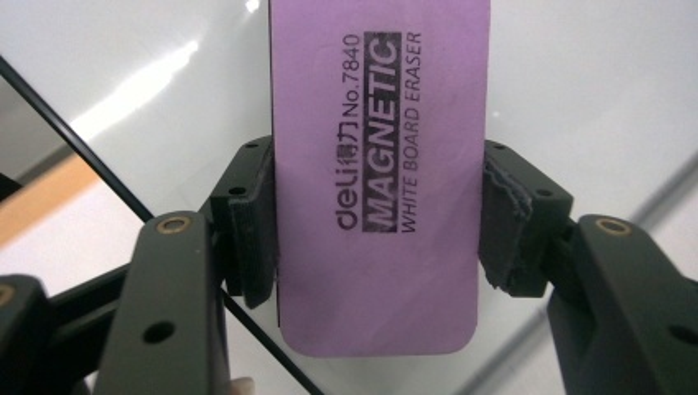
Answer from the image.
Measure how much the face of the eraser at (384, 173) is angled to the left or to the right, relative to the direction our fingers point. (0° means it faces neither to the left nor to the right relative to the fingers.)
Right by 1 degree
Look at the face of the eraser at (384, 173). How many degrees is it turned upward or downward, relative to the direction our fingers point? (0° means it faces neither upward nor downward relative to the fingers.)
Up by 12 degrees
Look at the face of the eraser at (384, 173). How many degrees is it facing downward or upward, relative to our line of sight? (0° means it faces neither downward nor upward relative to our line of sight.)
Down by 1 degree
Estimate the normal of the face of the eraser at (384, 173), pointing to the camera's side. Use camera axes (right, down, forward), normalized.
x=0.02, y=0.09, z=-1.00
